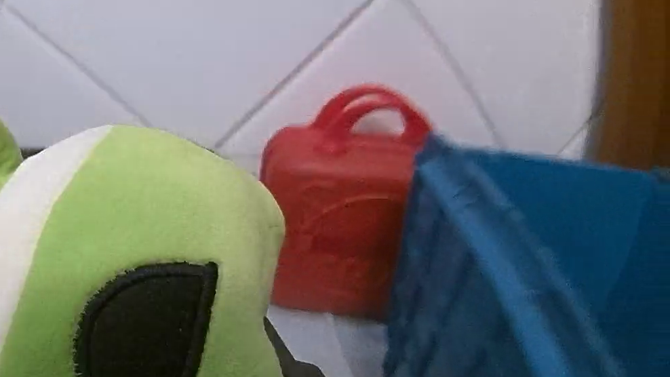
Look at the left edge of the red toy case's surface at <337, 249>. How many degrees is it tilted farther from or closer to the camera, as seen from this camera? 1 degree closer
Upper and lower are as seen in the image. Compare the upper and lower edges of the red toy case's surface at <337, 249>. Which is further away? Lower
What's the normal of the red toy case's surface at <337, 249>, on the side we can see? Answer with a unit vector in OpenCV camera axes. (0.03, 0.45, -0.89)
